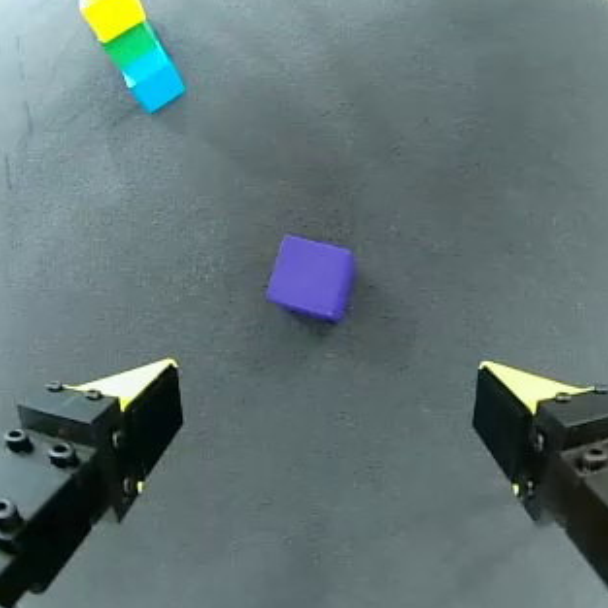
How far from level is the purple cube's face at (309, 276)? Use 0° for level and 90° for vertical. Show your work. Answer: Normal (right, down, forward): (-0.15, -0.15, -0.98)
Up: (-0.16, -0.14, -0.98)
Result: 1°
